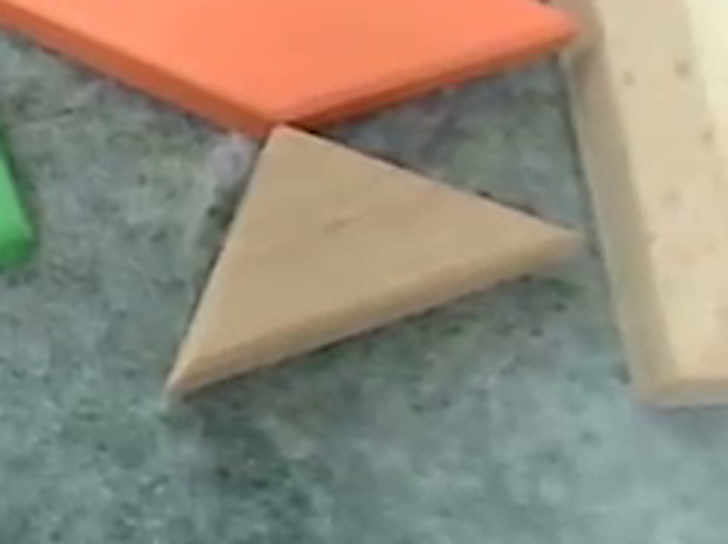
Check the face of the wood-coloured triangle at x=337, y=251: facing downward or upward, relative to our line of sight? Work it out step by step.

Normal (right, down, forward): x=0.29, y=-0.30, z=-0.91
Result: Upward

